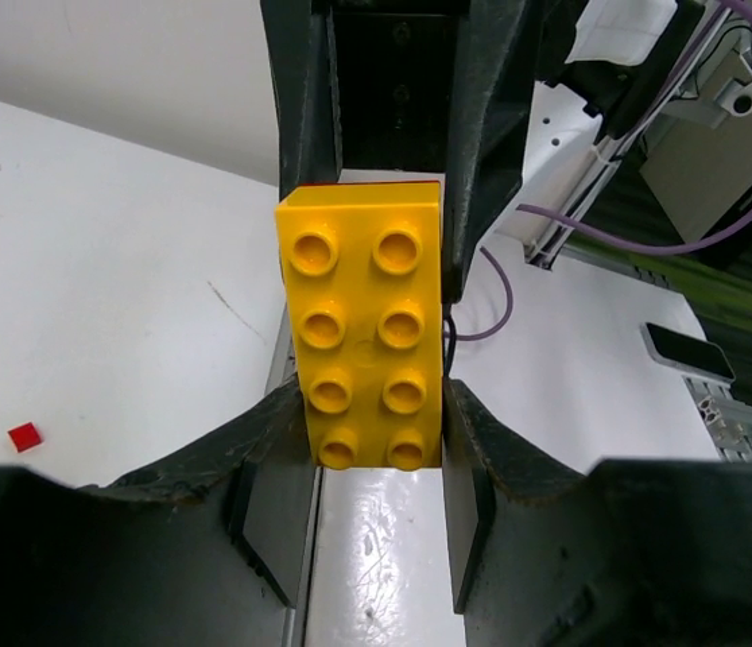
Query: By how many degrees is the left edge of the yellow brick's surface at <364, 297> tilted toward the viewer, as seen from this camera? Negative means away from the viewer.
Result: -6
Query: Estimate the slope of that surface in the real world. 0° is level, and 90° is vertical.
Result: 71°.
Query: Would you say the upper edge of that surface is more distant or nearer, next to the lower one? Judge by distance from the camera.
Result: Nearer.
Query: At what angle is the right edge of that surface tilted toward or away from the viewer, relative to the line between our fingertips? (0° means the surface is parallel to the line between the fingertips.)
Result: 1° toward the viewer.
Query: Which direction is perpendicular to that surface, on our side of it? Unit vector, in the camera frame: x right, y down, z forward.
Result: [-0.07, 0.41, -0.91]
